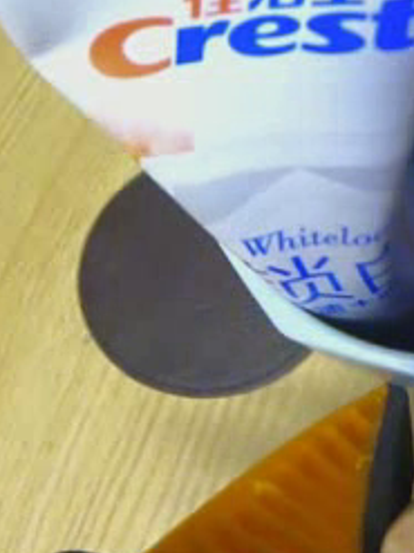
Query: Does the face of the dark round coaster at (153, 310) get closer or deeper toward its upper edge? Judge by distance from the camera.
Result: deeper
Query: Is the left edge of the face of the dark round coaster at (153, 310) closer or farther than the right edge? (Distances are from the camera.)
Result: farther
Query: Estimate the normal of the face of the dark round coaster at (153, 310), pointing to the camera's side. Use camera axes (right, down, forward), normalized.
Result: [-0.25, -0.30, -0.92]
